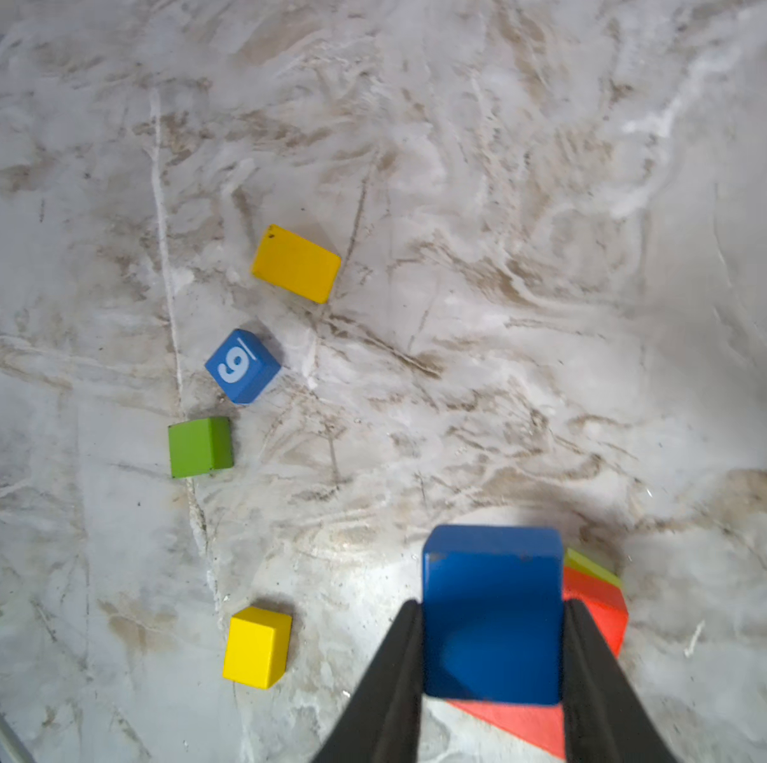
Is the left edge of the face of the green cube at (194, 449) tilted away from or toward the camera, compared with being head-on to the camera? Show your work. Normal (right, down, forward): (-0.42, -0.09, -0.90)
Result: Away from the camera
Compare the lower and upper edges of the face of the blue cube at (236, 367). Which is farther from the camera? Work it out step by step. Normal (right, down, forward): (-0.41, -0.08, -0.91)
Result: The upper edge
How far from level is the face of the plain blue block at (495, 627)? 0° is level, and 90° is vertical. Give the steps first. Normal (right, down, forward): (-0.31, 0.06, -0.95)
Up: (-0.41, -0.09, -0.91)
Result: 11 degrees
